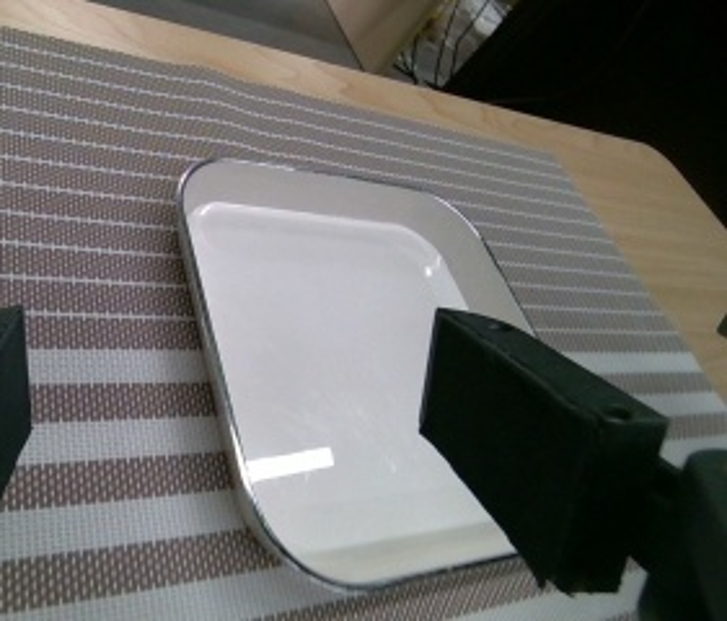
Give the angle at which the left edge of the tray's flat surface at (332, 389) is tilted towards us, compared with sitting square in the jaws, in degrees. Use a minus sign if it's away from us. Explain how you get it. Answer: Normal (right, down, forward): (0.60, -0.49, -0.63)
Line between the fingertips: (0.95, 0.00, 0.31)
Result: 22
